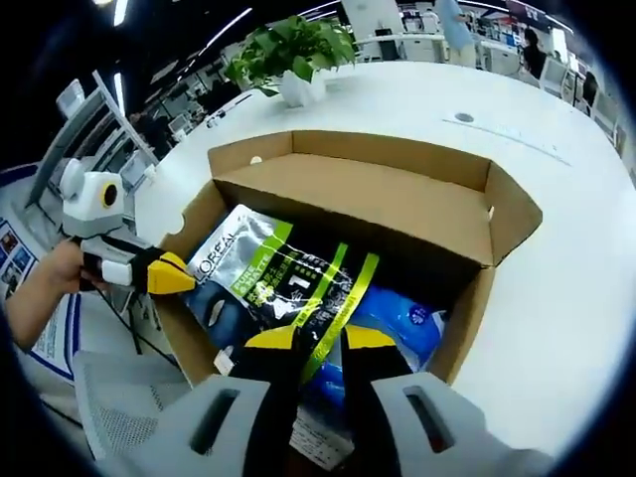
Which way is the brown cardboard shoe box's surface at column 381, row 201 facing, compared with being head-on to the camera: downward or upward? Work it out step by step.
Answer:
Normal (right, down, forward): (-0.03, -0.84, -0.54)
Result: Up.
